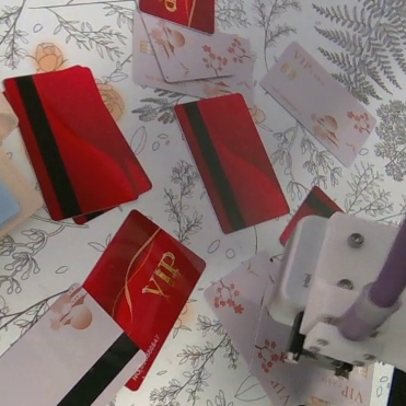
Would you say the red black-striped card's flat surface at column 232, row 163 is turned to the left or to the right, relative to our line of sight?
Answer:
to the right
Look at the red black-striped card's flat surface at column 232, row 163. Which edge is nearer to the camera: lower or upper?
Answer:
the lower edge
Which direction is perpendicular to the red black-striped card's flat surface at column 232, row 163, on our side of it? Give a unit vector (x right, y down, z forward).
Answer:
[0.49, -0.33, -0.81]
